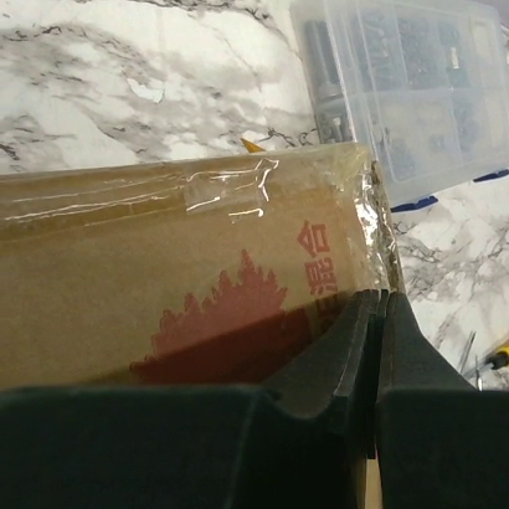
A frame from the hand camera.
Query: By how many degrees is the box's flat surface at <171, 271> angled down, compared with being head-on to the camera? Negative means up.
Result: -1
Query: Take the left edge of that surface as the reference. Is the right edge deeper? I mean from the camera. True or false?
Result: true
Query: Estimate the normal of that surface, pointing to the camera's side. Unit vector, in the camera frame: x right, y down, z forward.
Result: [0.55, -0.04, -0.84]
